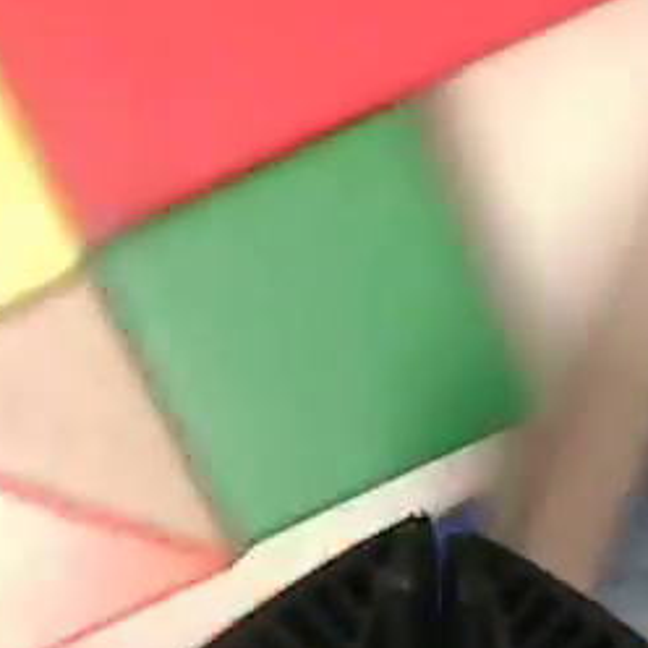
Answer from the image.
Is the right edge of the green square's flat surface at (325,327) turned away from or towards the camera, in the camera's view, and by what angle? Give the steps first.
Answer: Normal (right, down, forward): [-0.10, 0.16, -0.98]
Result: 6° towards the camera.
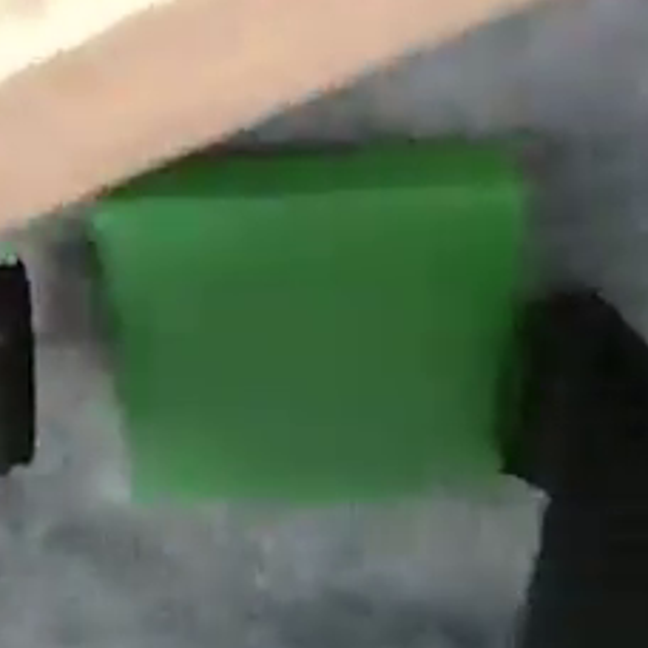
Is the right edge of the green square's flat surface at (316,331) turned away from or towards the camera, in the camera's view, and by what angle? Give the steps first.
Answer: Normal (right, down, forward): [0.04, 0.65, -0.76]
Result: 3° away from the camera.
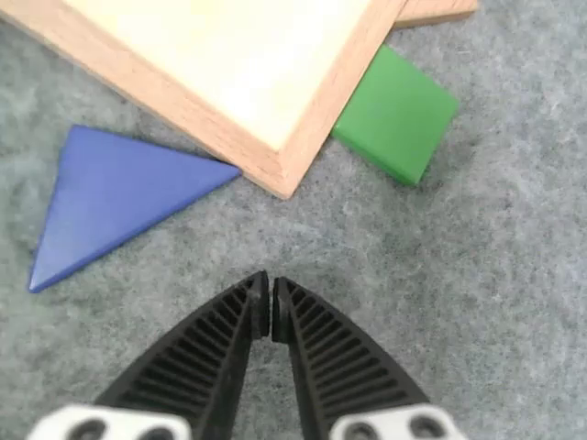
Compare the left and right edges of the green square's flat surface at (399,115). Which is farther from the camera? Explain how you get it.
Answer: Normal (right, down, forward): [0.22, -0.06, -0.97]
Result: The right edge.
